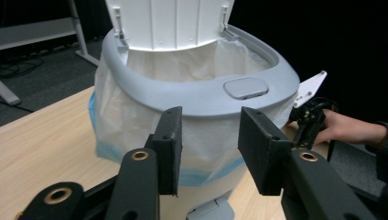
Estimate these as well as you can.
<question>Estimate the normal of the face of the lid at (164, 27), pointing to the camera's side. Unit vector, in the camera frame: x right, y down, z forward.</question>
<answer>x=0.46, y=0.53, z=-0.71</answer>
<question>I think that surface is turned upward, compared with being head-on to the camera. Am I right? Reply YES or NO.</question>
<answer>NO</answer>
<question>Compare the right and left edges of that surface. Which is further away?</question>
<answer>Right.</answer>
